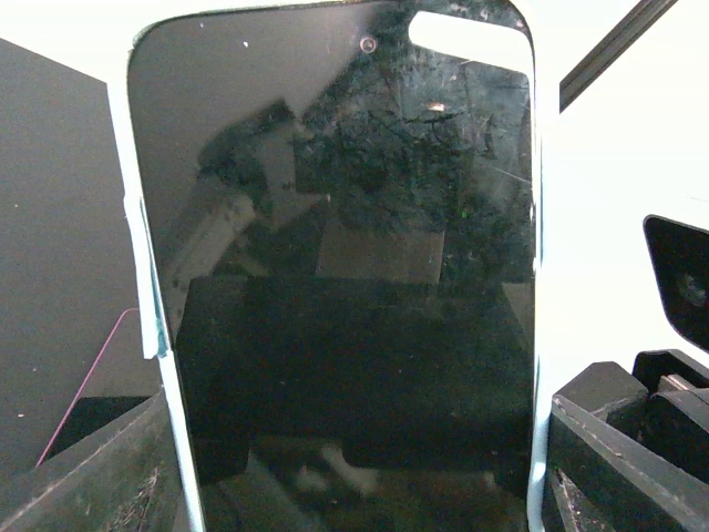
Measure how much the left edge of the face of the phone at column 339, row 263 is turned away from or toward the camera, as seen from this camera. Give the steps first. Normal (right, down, forward): x=-0.08, y=0.16, z=-0.98
Result: away by 7 degrees
